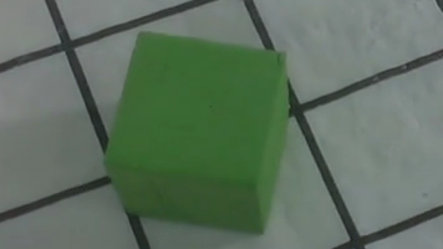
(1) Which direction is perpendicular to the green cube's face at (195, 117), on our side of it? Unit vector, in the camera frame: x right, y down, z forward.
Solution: [-0.06, -0.35, -0.94]
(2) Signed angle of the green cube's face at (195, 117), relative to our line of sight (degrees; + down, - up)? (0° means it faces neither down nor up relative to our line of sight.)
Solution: -21
